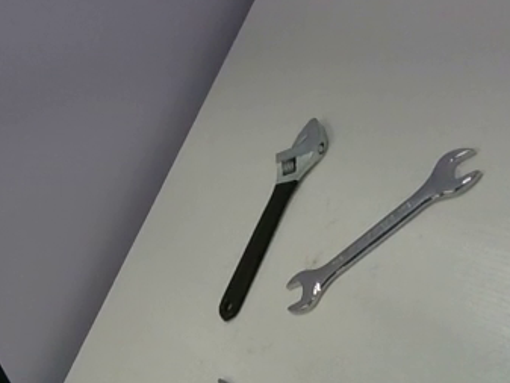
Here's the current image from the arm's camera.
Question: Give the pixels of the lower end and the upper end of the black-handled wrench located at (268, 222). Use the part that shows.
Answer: (223, 319) and (316, 119)

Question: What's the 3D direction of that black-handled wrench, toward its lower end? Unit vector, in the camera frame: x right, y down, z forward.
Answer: (-0.41, 0.90, -0.17)

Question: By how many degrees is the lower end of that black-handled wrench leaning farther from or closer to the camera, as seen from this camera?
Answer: 8 degrees closer.

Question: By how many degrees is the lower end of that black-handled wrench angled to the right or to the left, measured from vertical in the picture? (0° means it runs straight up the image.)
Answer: 25 degrees left.

